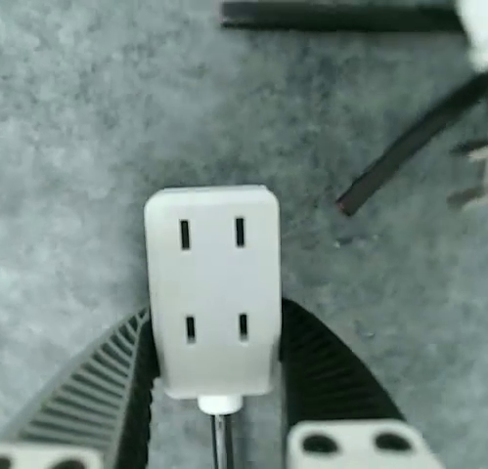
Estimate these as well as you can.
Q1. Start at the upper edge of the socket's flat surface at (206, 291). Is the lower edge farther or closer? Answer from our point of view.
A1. farther

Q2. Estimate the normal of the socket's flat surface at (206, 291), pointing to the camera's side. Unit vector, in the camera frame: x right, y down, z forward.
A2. [0.03, 0.28, -0.96]

